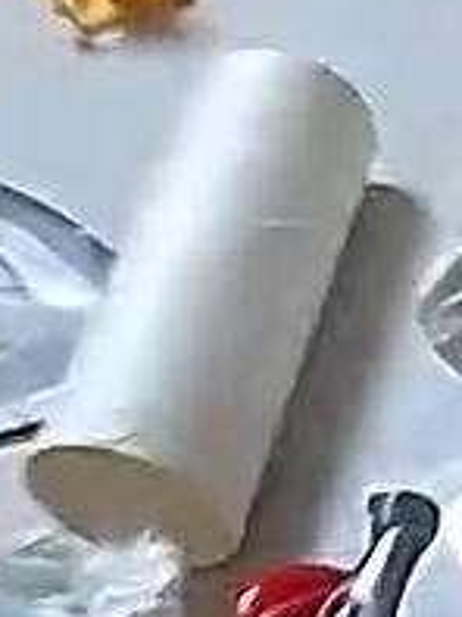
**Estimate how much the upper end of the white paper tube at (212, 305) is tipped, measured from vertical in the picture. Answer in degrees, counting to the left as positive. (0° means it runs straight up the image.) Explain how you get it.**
Ends: upper (314, 64); lower (110, 547)
Result: -23

